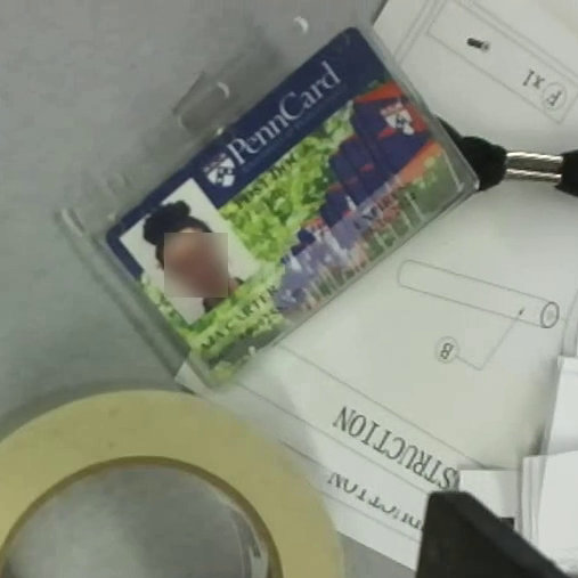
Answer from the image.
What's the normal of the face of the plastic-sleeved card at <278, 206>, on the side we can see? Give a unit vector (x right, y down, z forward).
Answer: (0.29, 0.07, -0.95)
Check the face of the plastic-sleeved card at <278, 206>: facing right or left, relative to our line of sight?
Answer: right
